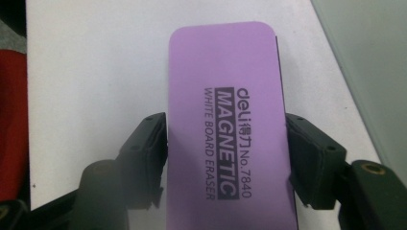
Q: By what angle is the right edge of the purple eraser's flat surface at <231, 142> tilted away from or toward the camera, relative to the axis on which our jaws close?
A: Toward by 6 degrees
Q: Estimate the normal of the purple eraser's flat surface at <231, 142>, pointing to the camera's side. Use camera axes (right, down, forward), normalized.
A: [-0.09, -0.19, -0.98]
